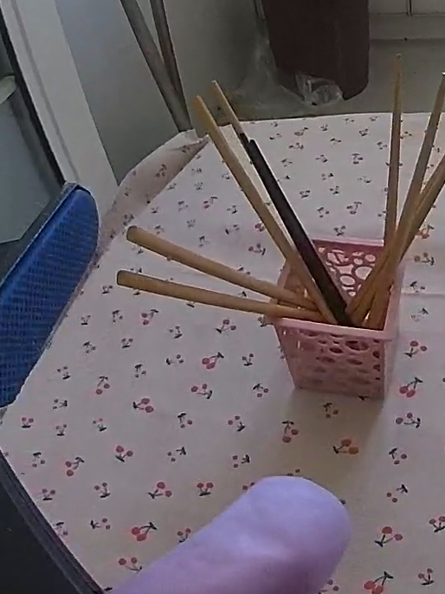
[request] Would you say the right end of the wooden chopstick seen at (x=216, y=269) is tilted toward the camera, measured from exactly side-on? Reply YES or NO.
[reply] NO
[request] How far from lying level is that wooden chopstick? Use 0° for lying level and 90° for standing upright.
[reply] 55 degrees.
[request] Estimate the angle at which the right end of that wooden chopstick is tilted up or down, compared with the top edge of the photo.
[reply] Down by 22 degrees.
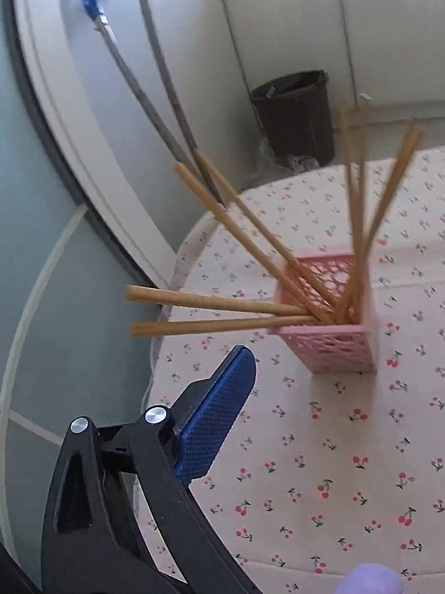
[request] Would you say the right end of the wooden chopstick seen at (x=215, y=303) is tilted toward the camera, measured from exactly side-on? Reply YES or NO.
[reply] NO
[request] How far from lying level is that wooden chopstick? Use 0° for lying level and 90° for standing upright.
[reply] 56 degrees.
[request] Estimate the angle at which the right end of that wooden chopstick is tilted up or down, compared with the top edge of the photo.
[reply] Down by 6 degrees.
